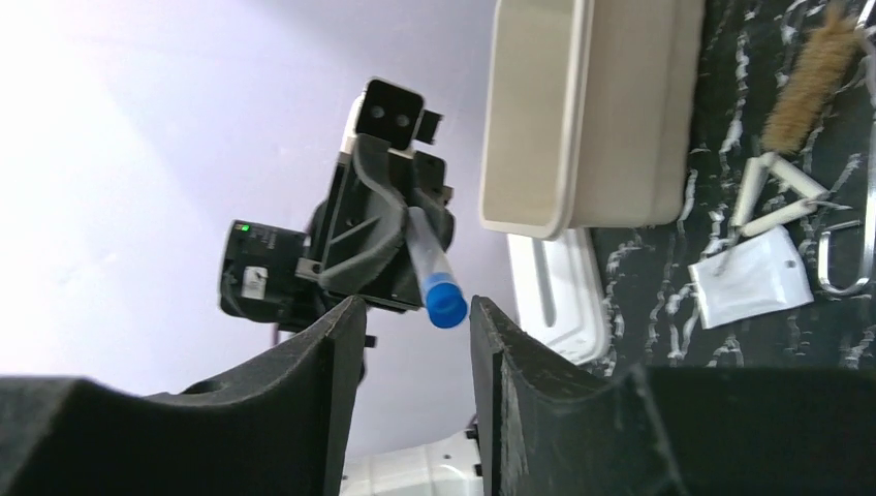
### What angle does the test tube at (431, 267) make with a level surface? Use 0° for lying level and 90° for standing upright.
0 degrees.

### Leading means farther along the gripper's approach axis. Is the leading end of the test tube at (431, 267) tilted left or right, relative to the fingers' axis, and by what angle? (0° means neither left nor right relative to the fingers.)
10 degrees left.

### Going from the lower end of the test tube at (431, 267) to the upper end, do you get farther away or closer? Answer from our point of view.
Farther away.

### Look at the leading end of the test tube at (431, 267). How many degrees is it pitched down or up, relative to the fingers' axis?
21 degrees down.

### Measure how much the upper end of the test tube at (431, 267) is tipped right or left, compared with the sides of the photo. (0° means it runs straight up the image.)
18 degrees left.

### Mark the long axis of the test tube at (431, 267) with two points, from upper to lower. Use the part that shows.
(411, 207) and (451, 327)

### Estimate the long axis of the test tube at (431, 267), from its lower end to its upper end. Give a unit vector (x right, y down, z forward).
(-0.18, -0.46, 0.87)

